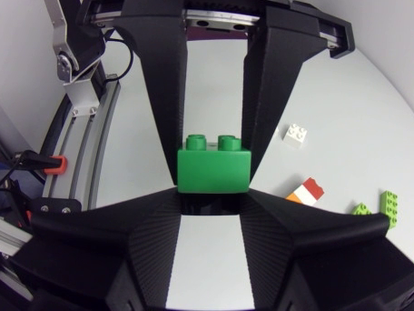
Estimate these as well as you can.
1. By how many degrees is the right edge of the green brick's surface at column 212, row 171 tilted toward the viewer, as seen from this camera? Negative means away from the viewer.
-2
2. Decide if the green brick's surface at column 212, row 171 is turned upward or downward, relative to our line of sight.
down
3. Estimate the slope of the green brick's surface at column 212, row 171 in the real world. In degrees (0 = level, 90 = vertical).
44°
